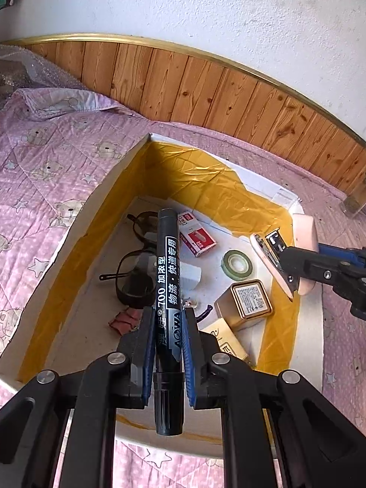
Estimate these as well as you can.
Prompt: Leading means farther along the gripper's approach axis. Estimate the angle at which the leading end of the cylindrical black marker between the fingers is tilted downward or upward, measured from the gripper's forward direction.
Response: 43 degrees up.

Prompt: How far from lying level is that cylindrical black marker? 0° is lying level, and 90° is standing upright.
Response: 3 degrees.

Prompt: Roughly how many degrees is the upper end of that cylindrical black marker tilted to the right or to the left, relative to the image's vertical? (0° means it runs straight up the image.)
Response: 0 degrees.

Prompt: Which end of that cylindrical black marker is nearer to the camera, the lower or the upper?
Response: Lower.

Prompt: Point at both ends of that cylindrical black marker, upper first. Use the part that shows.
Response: (167,208) and (168,435)

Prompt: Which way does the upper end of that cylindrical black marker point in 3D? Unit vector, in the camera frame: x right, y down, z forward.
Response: [-0.04, -0.83, 0.56]

